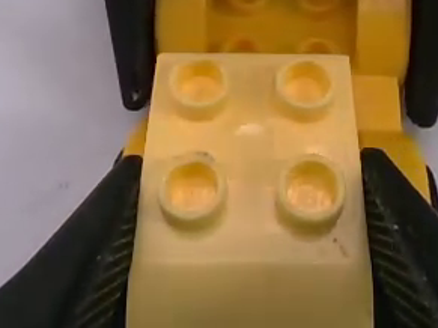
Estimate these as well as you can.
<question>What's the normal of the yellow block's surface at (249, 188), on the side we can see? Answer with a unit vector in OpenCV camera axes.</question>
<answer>x=-0.07, y=-0.40, z=-0.91</answer>
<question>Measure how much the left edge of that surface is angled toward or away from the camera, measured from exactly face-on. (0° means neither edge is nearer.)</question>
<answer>away by 2°</answer>
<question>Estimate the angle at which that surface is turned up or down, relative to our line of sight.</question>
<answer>up by 21°</answer>
